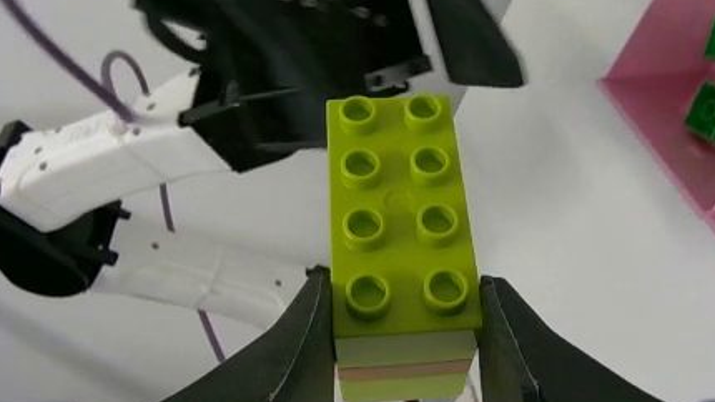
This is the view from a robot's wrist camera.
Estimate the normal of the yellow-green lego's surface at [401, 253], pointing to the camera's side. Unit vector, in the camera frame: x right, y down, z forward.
x=-0.09, y=-0.58, z=-0.81
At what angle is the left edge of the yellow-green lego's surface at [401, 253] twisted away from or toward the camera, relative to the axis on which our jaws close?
1 degree away
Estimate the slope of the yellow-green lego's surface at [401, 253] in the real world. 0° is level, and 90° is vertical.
63 degrees
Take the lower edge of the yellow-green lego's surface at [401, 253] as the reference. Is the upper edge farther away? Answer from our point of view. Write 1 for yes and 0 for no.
1
